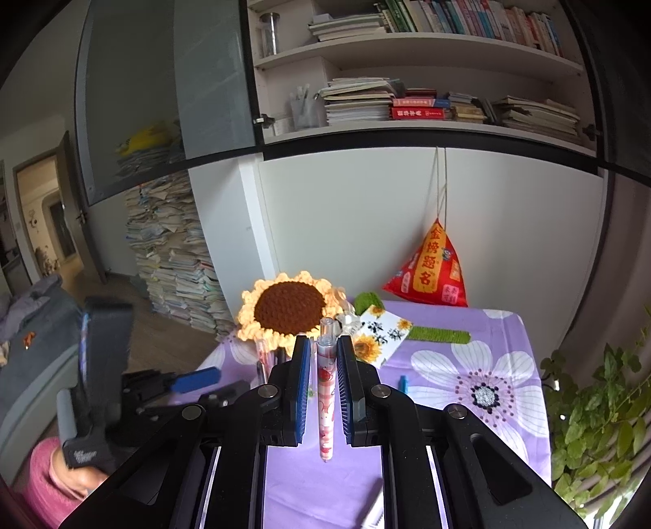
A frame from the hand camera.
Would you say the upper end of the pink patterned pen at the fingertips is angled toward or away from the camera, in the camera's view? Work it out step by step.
Ends: upper (327, 317); lower (326, 461)
Axis, lower to upper (right, down, forward): x=0.00, y=-0.93, z=-0.38
Result: Toward
